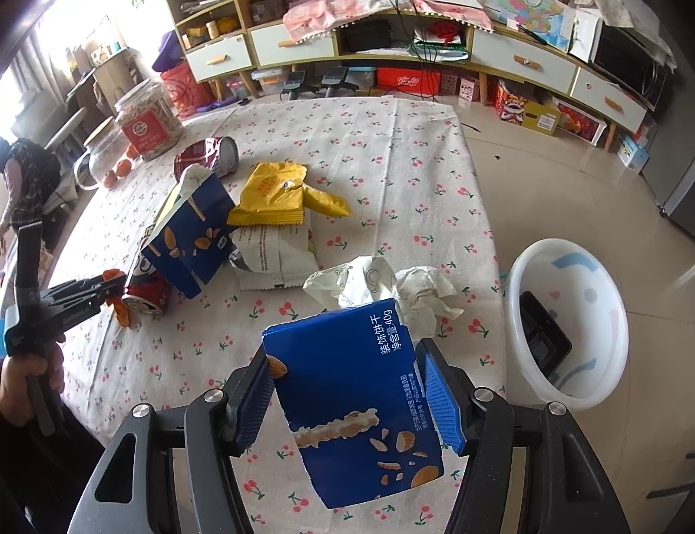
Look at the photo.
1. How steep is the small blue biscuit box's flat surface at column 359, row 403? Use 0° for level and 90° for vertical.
15°.
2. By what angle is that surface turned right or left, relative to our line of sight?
4° right.
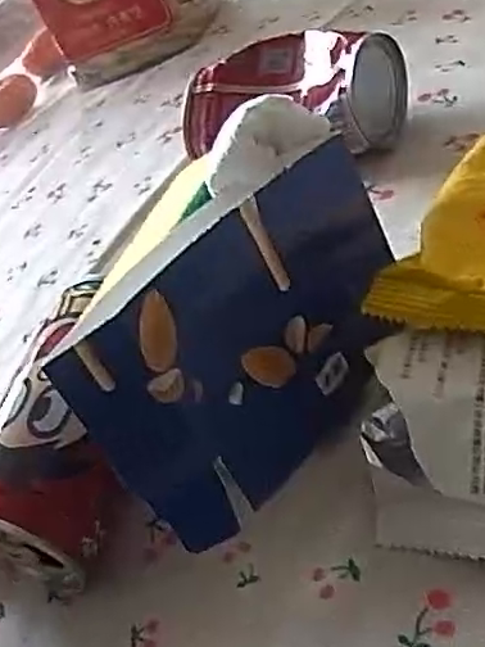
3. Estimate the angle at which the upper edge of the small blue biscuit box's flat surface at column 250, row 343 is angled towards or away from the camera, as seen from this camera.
0°.
